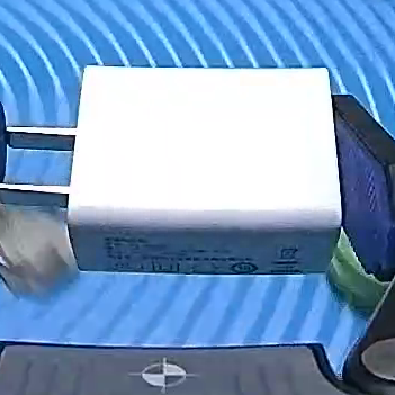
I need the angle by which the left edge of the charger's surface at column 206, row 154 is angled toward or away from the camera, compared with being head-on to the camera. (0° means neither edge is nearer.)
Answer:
4° away from the camera.
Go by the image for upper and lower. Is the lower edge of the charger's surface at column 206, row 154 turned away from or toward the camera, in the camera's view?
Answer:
Toward the camera.
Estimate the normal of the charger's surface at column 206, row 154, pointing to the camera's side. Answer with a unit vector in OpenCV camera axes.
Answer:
(-0.07, -0.49, -0.87)
